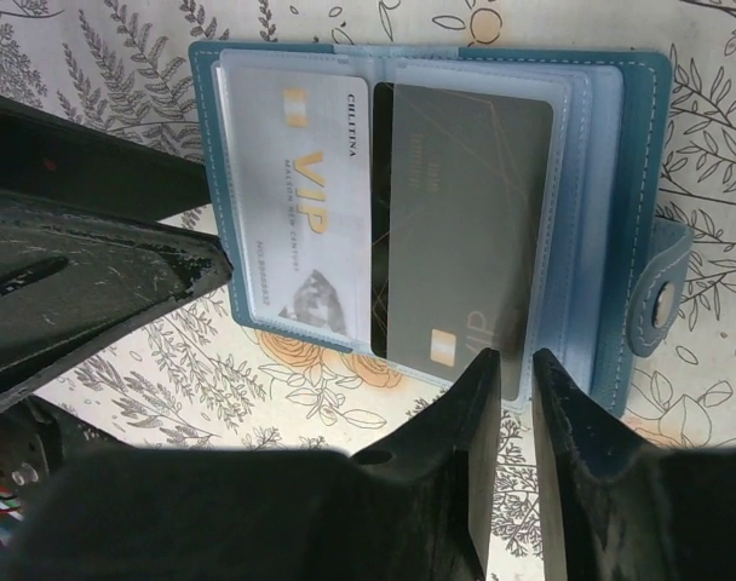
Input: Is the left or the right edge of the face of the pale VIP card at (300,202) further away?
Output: the left edge
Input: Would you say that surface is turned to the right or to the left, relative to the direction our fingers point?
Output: to the left
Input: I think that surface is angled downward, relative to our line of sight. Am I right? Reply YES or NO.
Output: YES
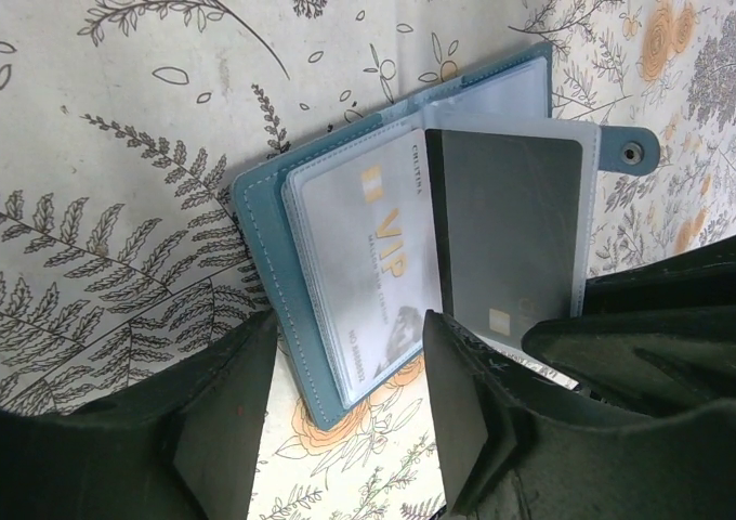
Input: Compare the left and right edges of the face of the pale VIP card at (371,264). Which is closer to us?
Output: the left edge
